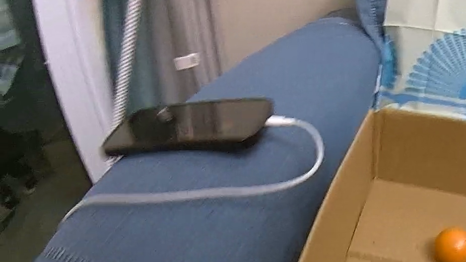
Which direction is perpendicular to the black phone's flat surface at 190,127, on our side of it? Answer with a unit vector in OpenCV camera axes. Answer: [-0.17, -0.86, -0.49]
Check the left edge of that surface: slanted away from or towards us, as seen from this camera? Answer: away
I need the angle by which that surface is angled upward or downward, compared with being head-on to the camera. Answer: 62° up
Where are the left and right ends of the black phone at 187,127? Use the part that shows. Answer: 102,139 and 273,122
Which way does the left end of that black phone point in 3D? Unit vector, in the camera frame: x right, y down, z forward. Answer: [-0.96, 0.01, 0.29]
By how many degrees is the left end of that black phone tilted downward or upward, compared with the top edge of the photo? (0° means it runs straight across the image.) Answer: 6° down
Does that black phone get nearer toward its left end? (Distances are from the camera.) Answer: nope
